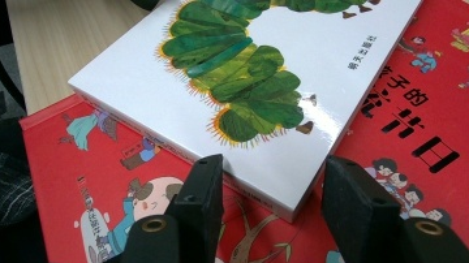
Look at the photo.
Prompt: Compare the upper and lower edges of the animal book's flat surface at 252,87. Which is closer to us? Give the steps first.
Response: Normal (right, down, forward): (-0.13, -0.57, -0.81)
Result: the lower edge

